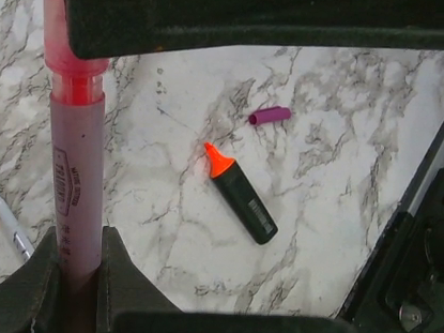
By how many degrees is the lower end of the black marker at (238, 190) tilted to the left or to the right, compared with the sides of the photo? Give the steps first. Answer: Ends: lower (270, 240); upper (206, 142)
Result: to the right by 33 degrees
